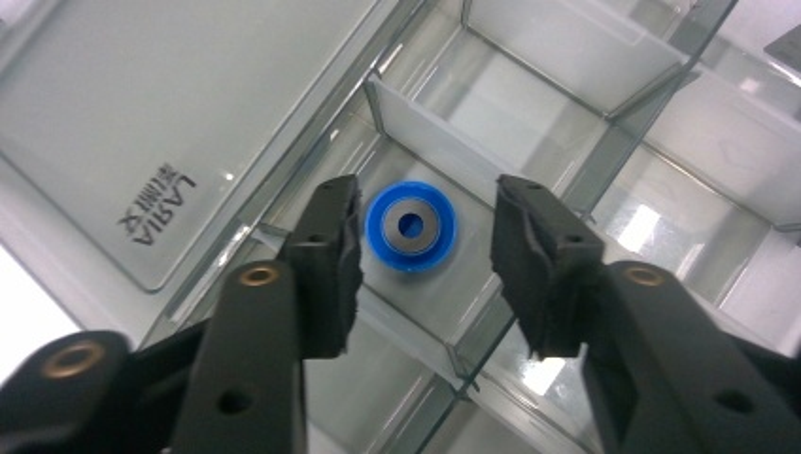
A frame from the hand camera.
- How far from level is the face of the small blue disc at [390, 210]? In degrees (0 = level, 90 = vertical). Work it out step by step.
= Normal (right, down, forward): x=-0.06, y=0.00, z=-1.00
Up: x=-0.03, y=-0.09, z=-1.00
Result: 6 deg
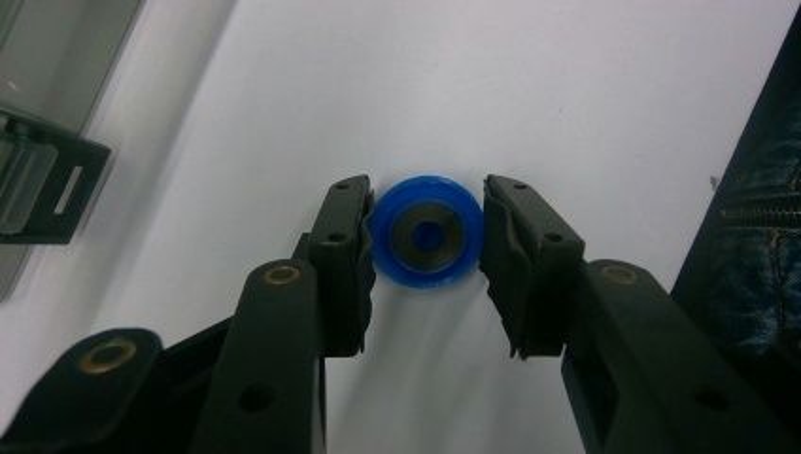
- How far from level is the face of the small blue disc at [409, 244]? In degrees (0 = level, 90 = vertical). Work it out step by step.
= Normal (right, down, forward): x=0.04, y=0.15, z=-0.99
Up: x=0.03, y=0.00, z=-1.00
Result: 9 deg
